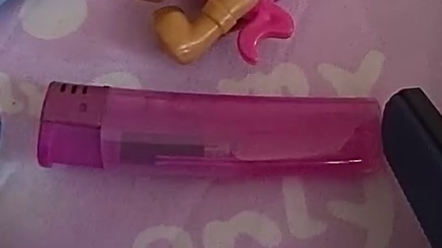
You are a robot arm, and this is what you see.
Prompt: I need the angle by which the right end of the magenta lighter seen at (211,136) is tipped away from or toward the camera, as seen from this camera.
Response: 5° away from the camera.

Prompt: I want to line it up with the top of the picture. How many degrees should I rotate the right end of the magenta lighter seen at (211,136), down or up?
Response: Turn it 3° up.

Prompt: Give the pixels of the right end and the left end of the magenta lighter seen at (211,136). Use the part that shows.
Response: (383,138) and (40,120)

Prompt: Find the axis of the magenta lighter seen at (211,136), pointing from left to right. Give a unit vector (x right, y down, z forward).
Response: x=0.99, y=0.06, z=0.09

